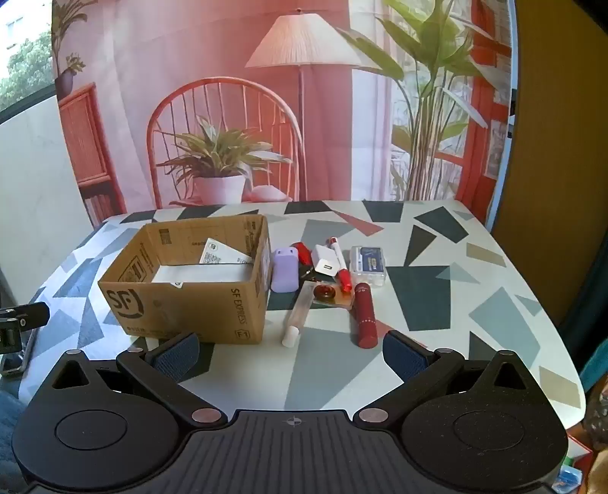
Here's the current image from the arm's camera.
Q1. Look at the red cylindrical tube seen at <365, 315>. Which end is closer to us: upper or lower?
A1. Lower

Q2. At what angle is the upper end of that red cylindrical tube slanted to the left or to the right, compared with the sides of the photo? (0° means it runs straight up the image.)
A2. Left by 8 degrees

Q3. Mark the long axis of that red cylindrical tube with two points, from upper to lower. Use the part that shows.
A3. <360, 282> and <370, 348>

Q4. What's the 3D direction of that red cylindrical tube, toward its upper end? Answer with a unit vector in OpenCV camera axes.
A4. x=0.05, y=-0.55, z=0.83

